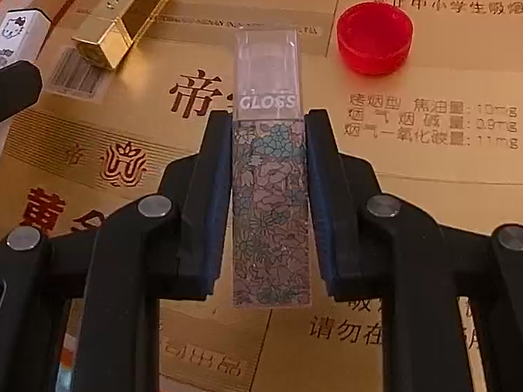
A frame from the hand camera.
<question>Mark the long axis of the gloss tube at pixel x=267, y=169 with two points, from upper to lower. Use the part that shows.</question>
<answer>x=262, y=28 and x=273, y=308</answer>
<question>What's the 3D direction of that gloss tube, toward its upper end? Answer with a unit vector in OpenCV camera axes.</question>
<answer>x=-0.03, y=-0.98, z=0.19</answer>
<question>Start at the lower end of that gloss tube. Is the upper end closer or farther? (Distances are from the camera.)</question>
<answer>farther</answer>
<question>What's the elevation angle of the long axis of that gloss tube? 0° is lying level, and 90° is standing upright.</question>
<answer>8 degrees</answer>
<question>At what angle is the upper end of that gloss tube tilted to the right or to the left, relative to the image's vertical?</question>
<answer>2 degrees left</answer>
